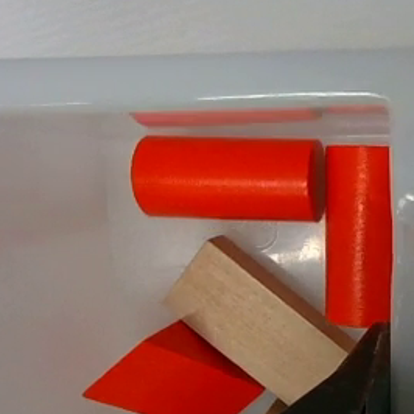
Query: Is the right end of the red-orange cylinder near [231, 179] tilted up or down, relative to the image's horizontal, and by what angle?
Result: 0 deg
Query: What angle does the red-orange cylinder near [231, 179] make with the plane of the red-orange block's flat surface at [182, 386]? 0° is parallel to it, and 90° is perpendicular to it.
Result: 18 deg
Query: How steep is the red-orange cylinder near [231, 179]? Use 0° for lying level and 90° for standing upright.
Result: 9 deg
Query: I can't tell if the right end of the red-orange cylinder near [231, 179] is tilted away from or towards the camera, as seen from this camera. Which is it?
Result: towards the camera
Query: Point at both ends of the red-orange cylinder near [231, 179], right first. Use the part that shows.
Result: [323, 180] and [132, 179]
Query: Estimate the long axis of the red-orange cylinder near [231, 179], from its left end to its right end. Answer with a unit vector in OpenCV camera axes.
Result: [0.93, 0.00, -0.36]
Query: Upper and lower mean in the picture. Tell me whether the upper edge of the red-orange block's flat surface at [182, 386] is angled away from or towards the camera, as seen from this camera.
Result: towards the camera
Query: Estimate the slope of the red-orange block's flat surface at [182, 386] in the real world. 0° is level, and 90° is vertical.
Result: 16 deg
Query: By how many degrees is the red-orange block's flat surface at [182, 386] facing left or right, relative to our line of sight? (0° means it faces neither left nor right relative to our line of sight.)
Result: left by 4 deg
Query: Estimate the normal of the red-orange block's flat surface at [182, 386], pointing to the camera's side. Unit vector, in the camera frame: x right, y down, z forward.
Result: [-0.04, 0.29, -0.95]
